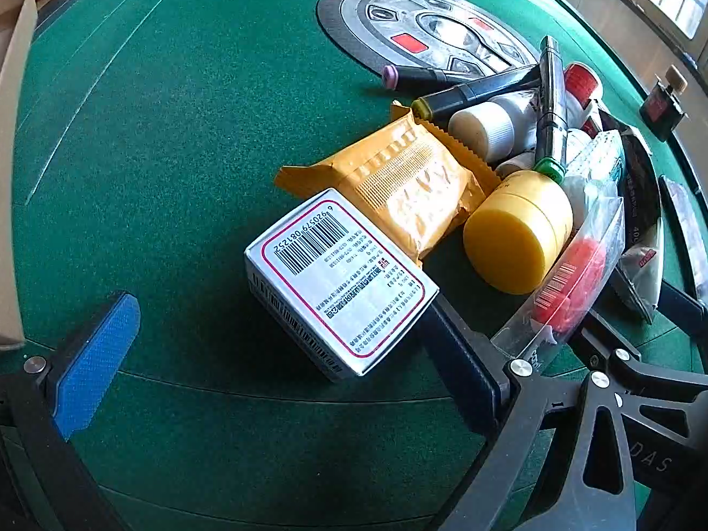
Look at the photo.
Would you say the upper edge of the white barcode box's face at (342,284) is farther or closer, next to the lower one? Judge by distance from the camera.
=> farther
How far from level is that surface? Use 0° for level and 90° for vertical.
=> 2°
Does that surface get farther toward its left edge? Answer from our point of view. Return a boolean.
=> false
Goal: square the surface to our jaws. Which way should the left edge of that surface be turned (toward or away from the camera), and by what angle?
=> turn it 1° away from the camera
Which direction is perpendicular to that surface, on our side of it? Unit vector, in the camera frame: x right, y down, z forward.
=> (0.24, -0.34, -0.91)
